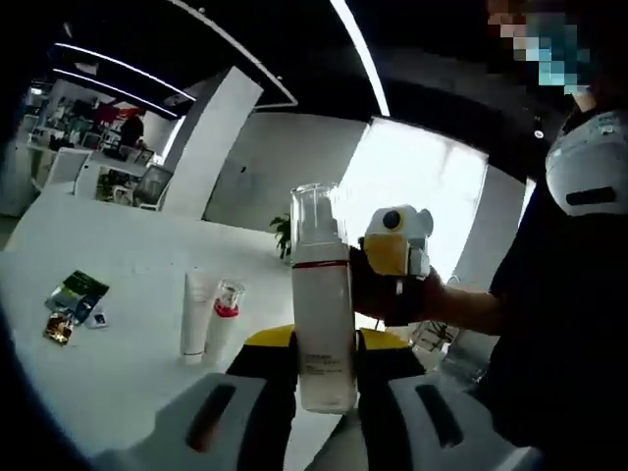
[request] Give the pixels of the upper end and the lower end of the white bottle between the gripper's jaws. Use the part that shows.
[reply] (313, 183) and (330, 413)
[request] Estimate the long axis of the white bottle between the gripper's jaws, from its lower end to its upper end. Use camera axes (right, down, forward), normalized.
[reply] x=-0.07, y=-0.98, z=0.19
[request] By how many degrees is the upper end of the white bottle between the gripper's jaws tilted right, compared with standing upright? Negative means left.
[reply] -31
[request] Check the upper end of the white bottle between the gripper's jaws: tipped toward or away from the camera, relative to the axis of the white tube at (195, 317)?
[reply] Away.
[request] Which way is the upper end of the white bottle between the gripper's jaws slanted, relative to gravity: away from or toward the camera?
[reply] Away.
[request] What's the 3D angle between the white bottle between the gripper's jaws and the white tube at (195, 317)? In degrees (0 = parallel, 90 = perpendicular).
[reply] 29°.
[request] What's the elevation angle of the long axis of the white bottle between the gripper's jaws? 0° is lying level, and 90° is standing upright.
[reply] 58°.
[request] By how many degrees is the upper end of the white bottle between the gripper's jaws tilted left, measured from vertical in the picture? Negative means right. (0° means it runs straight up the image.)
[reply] 4
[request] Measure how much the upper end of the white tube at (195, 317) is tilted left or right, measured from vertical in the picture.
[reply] Right by 7°.
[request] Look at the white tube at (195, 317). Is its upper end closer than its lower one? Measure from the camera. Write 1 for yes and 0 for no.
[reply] 1
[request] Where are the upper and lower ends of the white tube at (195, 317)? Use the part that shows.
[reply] (203, 271) and (191, 364)
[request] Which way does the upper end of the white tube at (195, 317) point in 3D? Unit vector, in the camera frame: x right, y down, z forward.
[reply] x=0.35, y=-0.93, z=-0.09
